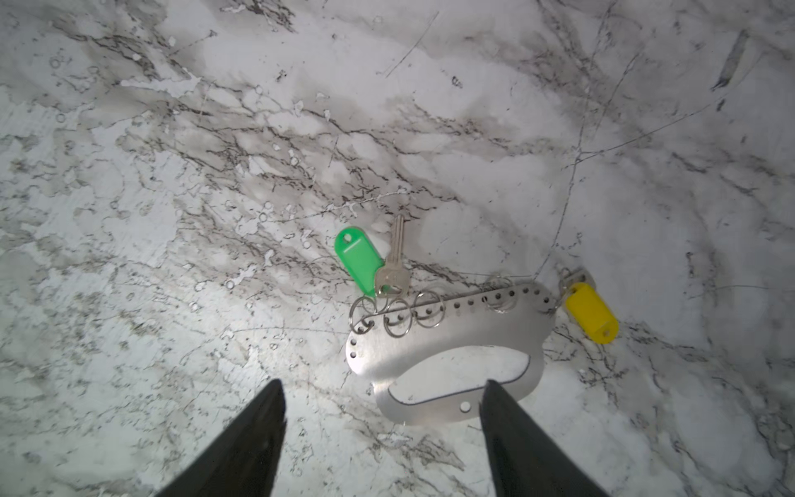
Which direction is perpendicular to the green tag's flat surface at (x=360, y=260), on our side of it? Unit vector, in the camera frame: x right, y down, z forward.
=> x=0.17, y=0.07, z=-0.98
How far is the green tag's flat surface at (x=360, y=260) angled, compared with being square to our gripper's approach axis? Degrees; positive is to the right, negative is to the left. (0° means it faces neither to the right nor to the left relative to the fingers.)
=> 7
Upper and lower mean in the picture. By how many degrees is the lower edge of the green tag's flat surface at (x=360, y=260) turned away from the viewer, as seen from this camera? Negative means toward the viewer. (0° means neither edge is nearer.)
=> 6
